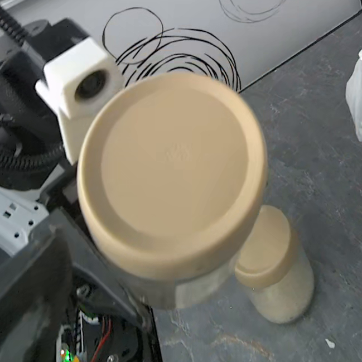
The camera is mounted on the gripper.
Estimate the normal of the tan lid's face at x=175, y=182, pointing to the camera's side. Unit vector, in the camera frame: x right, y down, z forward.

x=-0.04, y=-0.29, z=-0.96

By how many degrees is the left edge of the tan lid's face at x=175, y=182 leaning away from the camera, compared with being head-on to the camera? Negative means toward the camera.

3

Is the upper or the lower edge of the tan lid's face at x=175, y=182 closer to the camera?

Lower.

